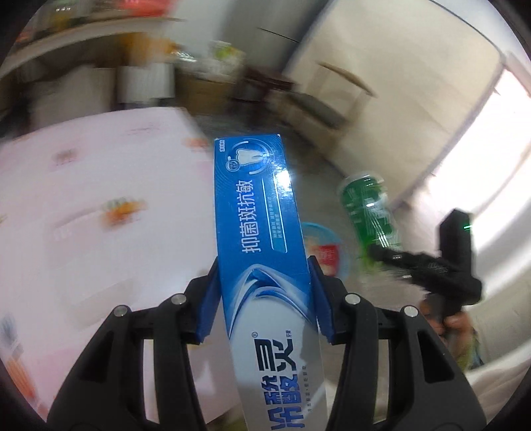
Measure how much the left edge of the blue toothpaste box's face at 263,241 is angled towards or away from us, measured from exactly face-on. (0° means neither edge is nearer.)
0°
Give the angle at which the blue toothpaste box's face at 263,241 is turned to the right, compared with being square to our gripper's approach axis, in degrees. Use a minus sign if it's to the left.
0
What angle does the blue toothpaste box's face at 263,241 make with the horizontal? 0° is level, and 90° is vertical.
24°
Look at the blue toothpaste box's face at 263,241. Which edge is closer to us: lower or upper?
lower
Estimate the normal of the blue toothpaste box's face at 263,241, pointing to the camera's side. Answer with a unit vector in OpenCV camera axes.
x=0.01, y=-0.43, z=-0.90
